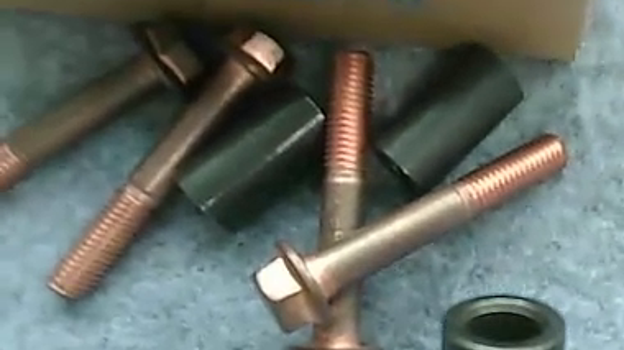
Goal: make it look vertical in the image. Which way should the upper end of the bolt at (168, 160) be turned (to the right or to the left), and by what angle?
turn it 38 degrees to the left
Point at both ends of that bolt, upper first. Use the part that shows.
(266, 36) and (62, 295)
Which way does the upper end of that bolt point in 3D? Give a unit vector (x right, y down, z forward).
x=0.60, y=-0.80, z=-0.02
